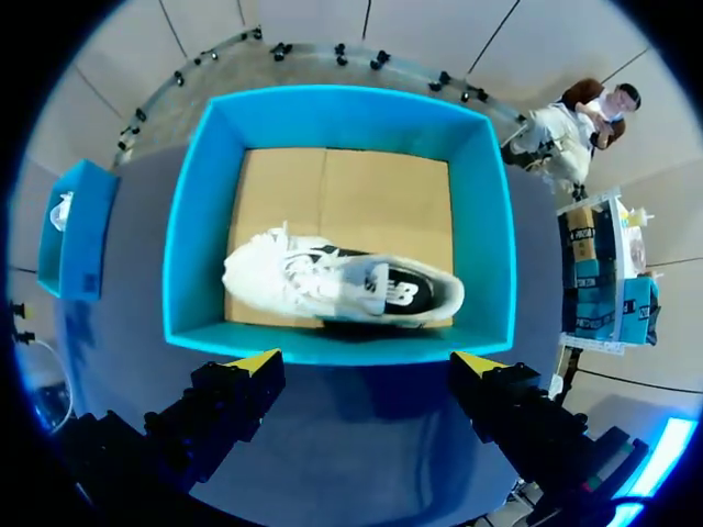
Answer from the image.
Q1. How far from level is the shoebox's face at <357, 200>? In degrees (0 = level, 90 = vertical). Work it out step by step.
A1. Normal (right, down, forward): (0.07, -0.09, -0.99)
Up: (0.07, -0.10, -0.99)
Result: 1 degree

